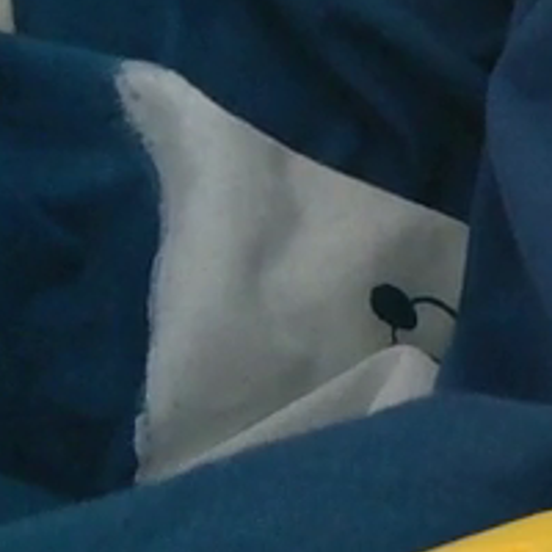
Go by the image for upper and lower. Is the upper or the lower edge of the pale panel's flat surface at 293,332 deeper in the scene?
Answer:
Upper.
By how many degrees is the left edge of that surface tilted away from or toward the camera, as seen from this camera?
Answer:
Toward by 26°.
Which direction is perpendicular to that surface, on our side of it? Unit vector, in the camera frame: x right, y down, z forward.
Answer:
x=0.42, y=-0.21, z=-0.88
